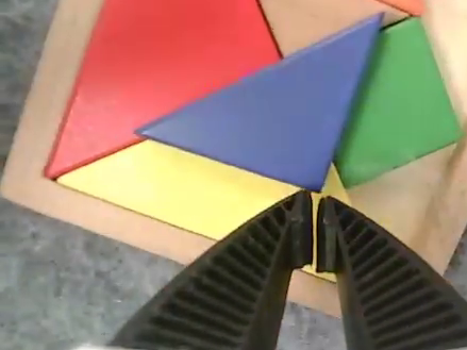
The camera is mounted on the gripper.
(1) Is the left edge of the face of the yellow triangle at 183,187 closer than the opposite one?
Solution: no
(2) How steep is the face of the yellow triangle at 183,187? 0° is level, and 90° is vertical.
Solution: 3 degrees
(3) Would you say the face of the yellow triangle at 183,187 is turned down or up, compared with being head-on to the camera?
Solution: down
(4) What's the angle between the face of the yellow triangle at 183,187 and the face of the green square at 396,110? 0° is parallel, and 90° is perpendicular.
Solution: 1 degree
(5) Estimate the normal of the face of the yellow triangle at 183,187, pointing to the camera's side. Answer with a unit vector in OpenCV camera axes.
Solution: x=-0.16, y=0.21, z=-0.97
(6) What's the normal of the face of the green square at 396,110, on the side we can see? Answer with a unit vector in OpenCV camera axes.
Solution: x=-0.16, y=0.23, z=-0.96
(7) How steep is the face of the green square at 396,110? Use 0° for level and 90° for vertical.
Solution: 2 degrees
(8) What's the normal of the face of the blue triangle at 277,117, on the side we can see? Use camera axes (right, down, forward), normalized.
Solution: x=-0.20, y=0.19, z=-0.96
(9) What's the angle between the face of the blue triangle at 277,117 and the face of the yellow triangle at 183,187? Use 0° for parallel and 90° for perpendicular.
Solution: 3 degrees
